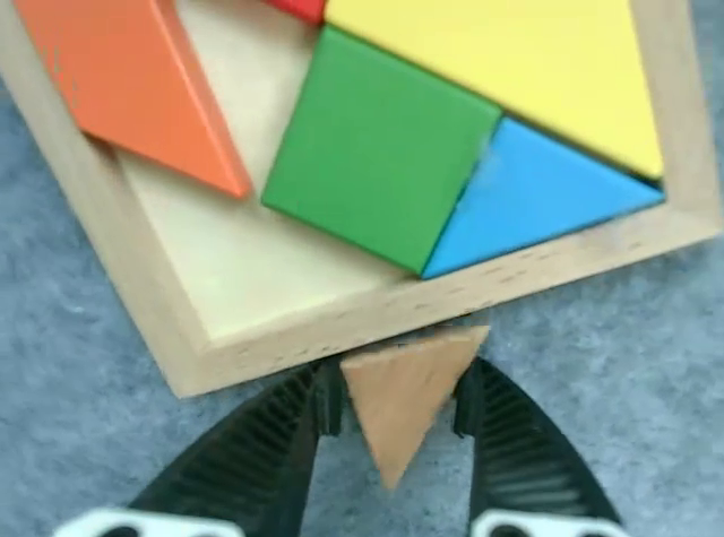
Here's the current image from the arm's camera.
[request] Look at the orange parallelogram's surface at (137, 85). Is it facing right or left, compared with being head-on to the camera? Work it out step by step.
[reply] Normal (right, down, forward): [-0.11, 0.29, -0.95]
Result: Left
